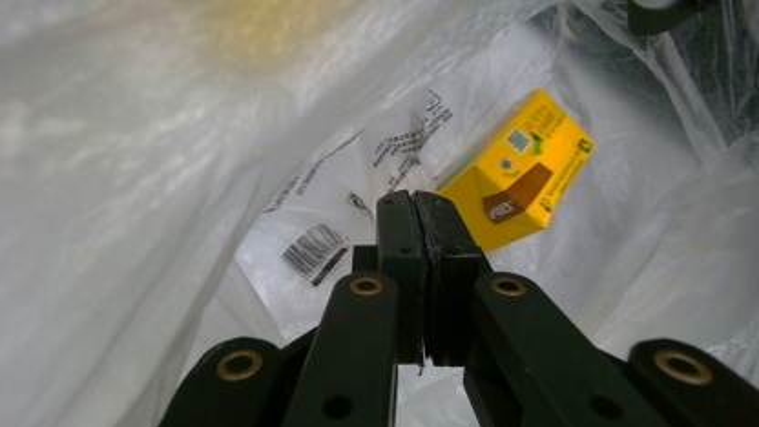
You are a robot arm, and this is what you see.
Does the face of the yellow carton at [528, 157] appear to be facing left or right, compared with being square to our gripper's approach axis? right
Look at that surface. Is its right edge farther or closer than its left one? farther
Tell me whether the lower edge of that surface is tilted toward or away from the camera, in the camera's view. toward the camera
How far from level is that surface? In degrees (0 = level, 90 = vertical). 2 deg
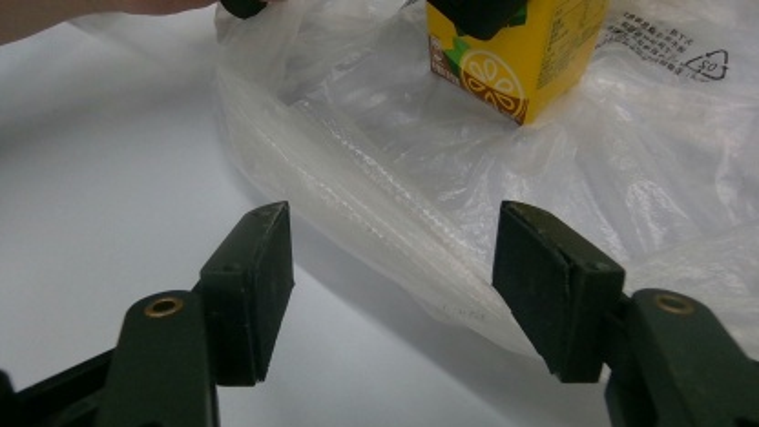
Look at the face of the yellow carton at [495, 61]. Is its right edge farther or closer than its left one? closer
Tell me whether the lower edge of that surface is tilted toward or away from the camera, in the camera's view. away from the camera
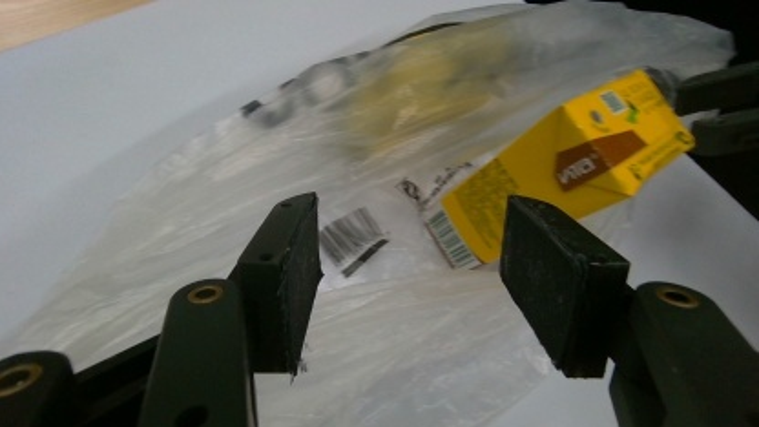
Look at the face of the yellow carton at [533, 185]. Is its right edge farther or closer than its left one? closer
